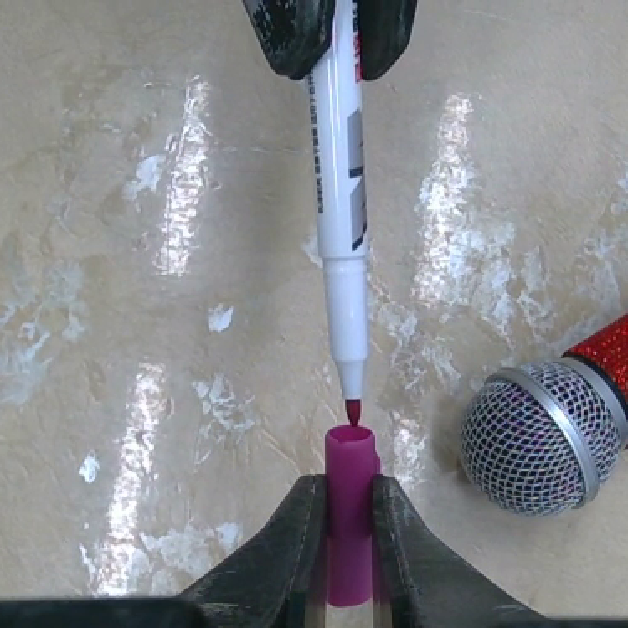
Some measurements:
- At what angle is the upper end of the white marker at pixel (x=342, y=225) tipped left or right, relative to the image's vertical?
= 3° left
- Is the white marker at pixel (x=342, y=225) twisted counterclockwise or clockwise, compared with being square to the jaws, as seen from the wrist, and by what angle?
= 3° counterclockwise
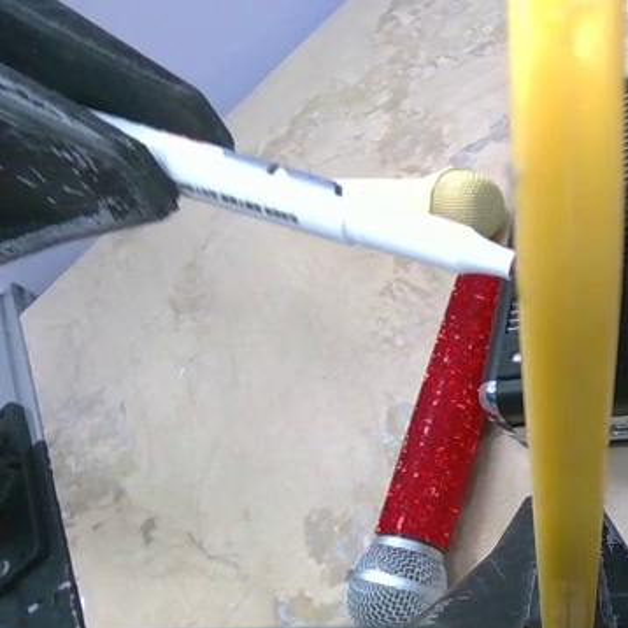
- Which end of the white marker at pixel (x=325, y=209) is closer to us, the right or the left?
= Right
